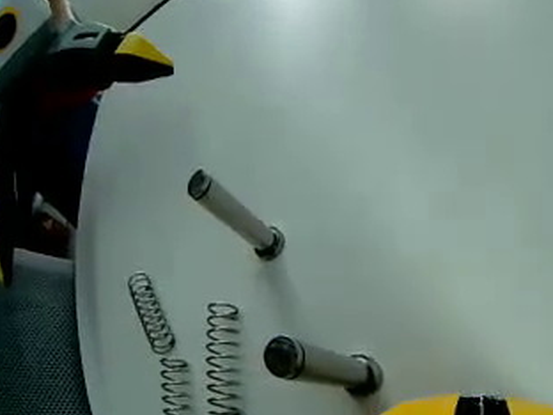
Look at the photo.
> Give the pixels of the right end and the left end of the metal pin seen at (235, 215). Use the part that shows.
(282, 251) and (191, 177)
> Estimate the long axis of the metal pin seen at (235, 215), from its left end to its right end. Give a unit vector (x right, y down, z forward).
[0.50, 0.46, 0.74]
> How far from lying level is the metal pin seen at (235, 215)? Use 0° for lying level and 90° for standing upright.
88 degrees.
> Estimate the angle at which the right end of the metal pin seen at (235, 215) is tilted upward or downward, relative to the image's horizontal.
Down by 40 degrees.
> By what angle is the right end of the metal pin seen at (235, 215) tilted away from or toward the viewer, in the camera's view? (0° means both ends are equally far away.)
Away by 45 degrees.
